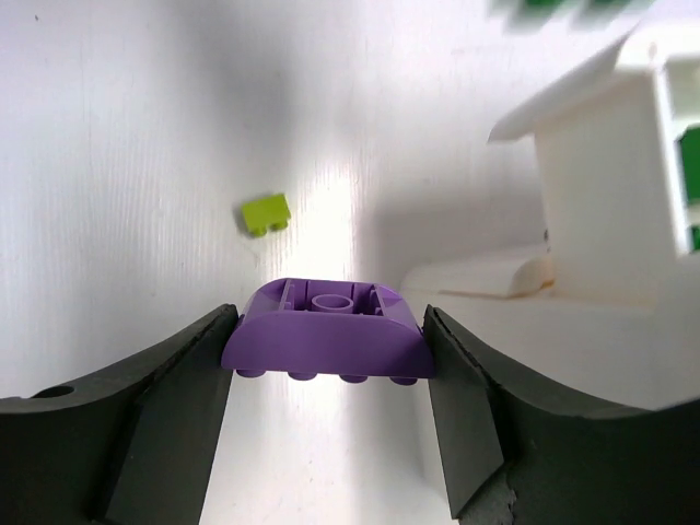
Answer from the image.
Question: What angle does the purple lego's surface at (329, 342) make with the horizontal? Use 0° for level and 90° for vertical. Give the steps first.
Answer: Normal (right, down, forward): (0.07, 0.17, -0.98)
Up: (0.24, -0.03, -0.97)
Result: 15 deg

